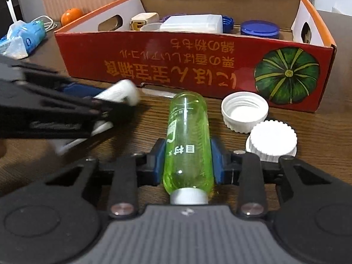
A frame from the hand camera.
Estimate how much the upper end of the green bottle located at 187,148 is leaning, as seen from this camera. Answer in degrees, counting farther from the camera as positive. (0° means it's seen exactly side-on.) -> 41
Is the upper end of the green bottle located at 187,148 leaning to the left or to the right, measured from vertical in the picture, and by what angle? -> 0 degrees
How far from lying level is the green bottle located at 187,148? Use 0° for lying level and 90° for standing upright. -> 2 degrees
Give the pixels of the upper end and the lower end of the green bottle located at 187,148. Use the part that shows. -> 187,92 and 187,204
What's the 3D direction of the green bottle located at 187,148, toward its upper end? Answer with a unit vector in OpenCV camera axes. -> [0.04, -0.74, 0.67]
